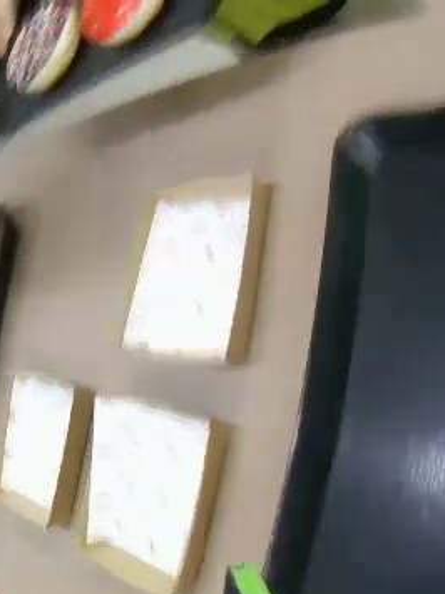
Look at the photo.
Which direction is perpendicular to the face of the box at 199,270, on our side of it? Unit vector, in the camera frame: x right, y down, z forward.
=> [-0.60, -0.27, -0.76]
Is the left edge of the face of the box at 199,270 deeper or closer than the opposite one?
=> deeper
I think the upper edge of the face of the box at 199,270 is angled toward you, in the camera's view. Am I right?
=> no
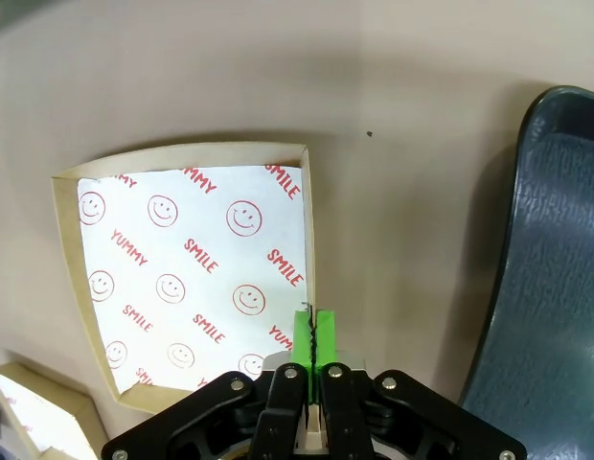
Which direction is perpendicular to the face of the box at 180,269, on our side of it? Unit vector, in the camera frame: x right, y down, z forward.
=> [-0.13, 0.26, -0.96]
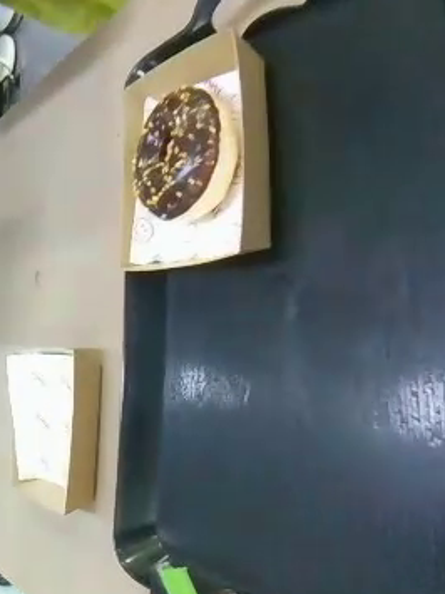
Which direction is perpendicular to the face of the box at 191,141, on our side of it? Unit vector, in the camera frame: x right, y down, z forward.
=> [-0.65, -0.17, -0.74]
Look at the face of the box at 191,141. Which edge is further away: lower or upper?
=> the upper edge
